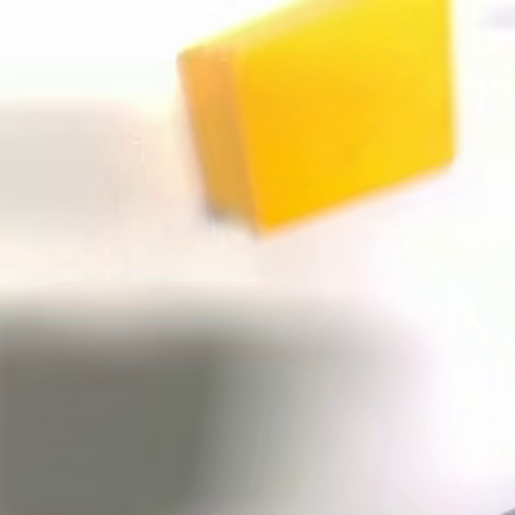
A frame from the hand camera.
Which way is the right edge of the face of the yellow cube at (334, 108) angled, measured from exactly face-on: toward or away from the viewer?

Away

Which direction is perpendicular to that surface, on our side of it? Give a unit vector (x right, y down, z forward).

(0.33, 0.24, -0.91)

